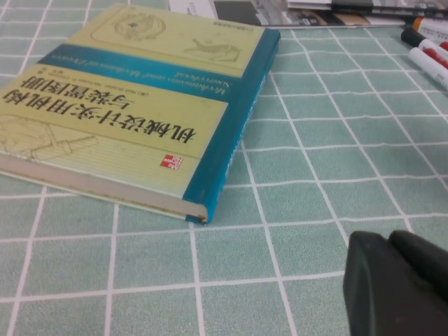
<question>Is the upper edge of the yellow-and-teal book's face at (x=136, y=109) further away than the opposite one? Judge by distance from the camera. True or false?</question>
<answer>true</answer>
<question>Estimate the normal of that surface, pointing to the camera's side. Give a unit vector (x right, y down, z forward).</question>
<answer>x=0.07, y=-0.73, z=-0.68</answer>
